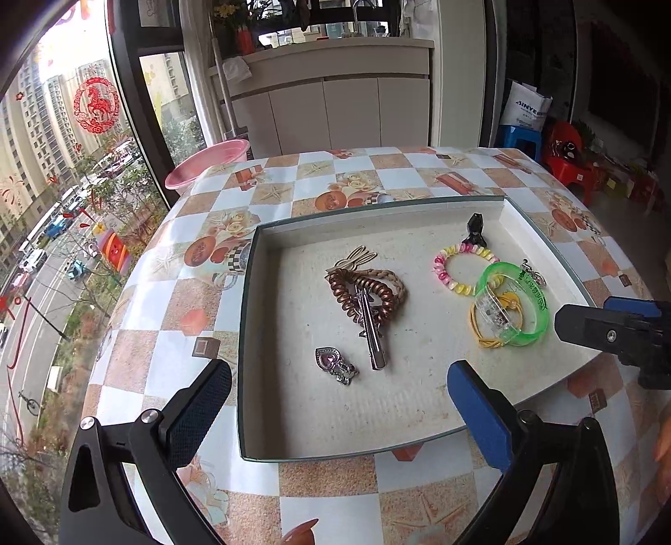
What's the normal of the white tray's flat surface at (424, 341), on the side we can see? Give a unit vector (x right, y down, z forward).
x=-0.11, y=-0.68, z=-0.73
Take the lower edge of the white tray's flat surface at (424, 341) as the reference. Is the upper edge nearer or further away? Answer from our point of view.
Further away
